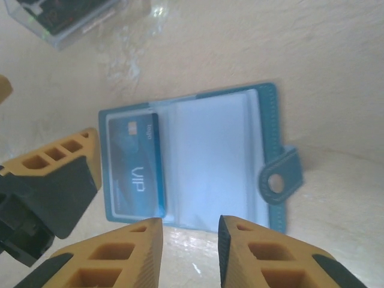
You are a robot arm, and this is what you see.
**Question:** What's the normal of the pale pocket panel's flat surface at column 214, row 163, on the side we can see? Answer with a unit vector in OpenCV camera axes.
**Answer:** (-0.45, 0.01, -0.89)

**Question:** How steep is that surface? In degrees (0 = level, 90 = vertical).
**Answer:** 0 degrees

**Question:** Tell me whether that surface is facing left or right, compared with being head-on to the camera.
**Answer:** left

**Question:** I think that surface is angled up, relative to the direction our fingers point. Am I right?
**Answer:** yes

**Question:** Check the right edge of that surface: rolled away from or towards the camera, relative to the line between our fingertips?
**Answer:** towards

